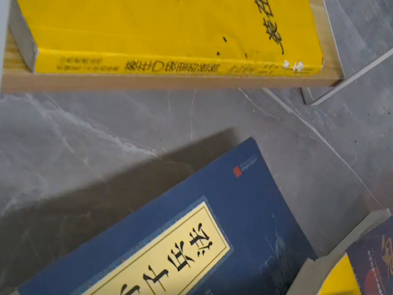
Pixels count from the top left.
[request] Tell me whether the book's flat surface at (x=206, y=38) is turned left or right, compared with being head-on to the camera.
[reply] Right.
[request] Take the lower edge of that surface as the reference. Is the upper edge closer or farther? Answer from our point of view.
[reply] Farther.
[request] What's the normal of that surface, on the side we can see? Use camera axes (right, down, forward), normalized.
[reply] x=0.58, y=-0.40, z=-0.71
